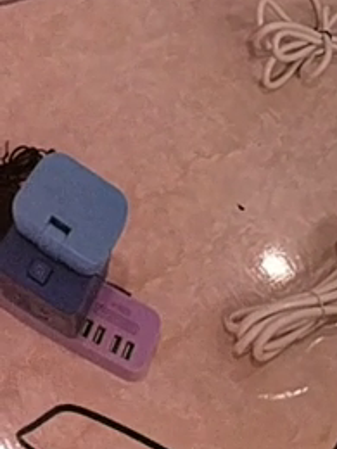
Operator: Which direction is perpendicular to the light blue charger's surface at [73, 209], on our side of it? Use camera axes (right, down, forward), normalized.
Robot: x=0.18, y=-0.39, z=-0.90
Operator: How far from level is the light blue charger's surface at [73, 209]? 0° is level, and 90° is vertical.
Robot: 3 degrees
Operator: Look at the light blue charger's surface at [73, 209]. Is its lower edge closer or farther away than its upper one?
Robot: closer
